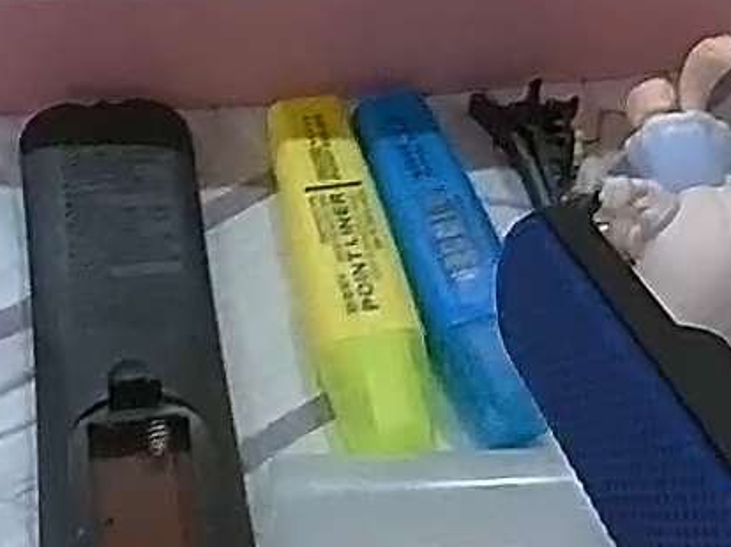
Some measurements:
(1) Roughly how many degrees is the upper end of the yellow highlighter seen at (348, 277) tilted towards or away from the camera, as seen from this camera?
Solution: 28 degrees away
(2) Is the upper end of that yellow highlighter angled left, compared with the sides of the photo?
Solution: yep
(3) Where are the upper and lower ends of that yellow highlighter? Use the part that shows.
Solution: (296, 96) and (395, 458)
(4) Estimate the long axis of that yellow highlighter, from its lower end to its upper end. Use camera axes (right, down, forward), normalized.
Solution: (-0.26, -0.85, 0.45)
